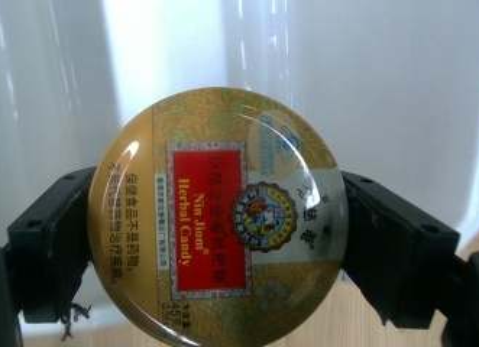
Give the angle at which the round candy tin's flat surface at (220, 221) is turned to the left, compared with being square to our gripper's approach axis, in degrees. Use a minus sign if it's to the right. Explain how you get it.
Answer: Normal (right, down, forward): (0.21, 0.05, -0.98)
Fingers: (-0.18, -0.31, 0.93)
Result: -1
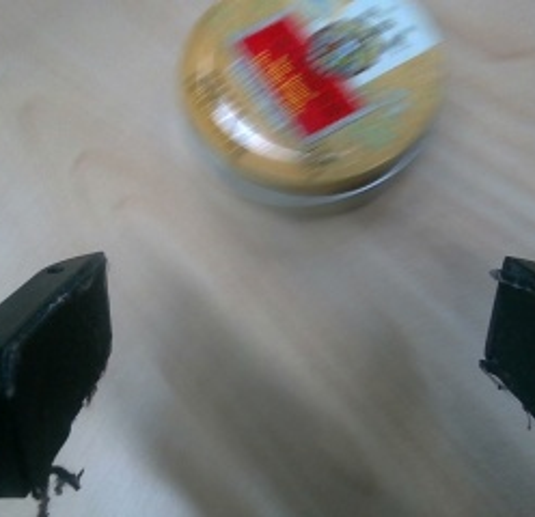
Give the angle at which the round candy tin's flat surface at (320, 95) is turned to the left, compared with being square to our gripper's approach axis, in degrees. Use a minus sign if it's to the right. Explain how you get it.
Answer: Normal (right, down, forward): (-0.03, -0.30, -0.95)
Fingers: (-0.04, -0.31, 0.95)
Result: 5
